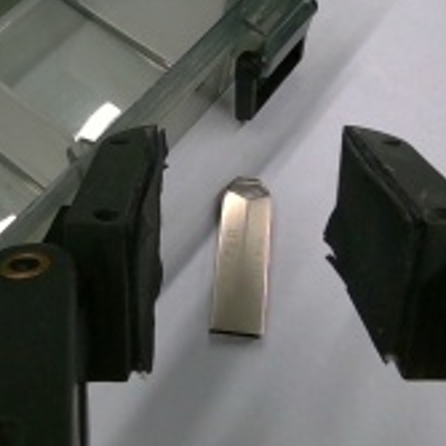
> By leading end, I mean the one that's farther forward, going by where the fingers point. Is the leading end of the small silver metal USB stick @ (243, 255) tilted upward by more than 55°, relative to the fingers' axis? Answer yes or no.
No.
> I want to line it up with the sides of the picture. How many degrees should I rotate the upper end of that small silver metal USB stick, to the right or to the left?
Turn it 5° left.
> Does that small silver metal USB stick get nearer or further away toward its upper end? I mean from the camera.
Further away.
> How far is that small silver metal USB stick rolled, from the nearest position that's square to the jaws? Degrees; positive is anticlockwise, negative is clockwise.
-8
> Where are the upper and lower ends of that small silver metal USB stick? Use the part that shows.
(249, 178) and (236, 335)
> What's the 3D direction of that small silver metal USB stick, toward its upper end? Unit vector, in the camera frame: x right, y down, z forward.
(0.09, -0.92, 0.38)
